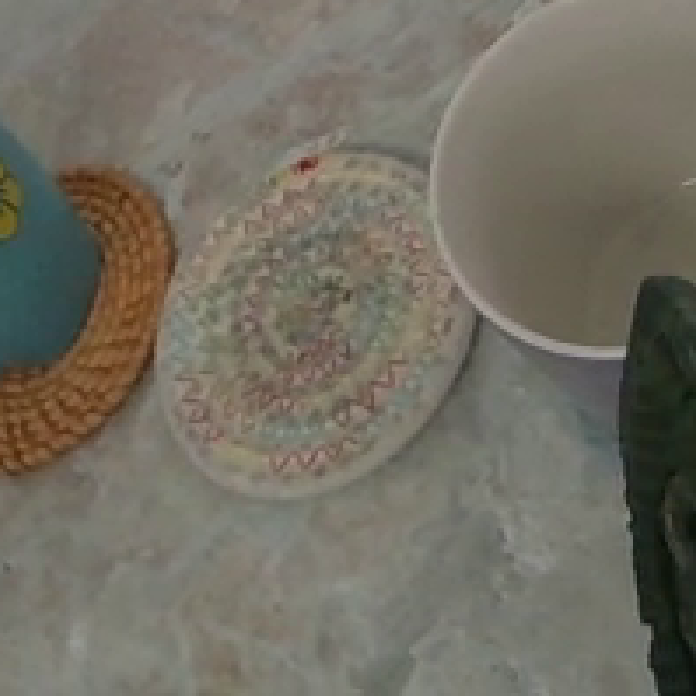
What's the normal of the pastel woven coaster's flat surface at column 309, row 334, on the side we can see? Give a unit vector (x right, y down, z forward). [-0.47, -0.37, -0.80]
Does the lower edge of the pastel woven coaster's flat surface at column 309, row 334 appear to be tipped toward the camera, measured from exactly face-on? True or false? True.
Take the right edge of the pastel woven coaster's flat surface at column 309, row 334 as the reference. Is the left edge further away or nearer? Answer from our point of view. Further away.
